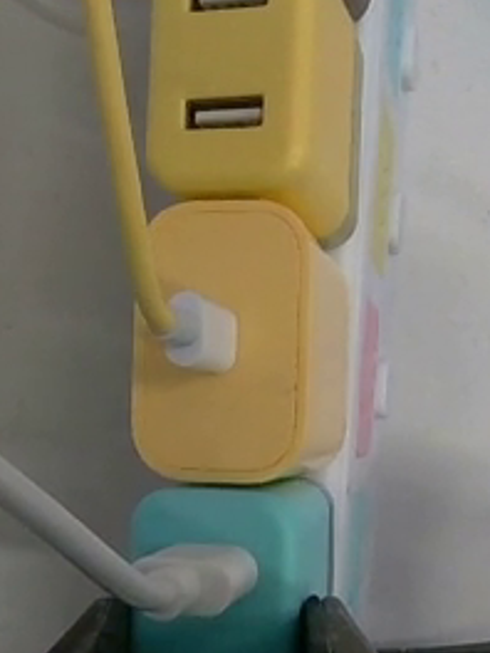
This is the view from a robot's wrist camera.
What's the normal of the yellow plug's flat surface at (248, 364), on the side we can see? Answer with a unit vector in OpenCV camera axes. (-0.26, -0.09, -0.96)
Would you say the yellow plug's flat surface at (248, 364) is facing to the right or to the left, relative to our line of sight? left
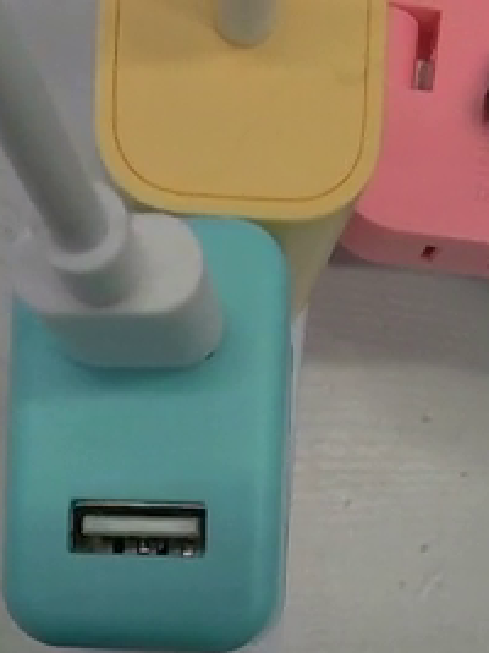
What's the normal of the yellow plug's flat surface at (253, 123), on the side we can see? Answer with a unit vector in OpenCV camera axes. (0.09, -0.26, -0.96)
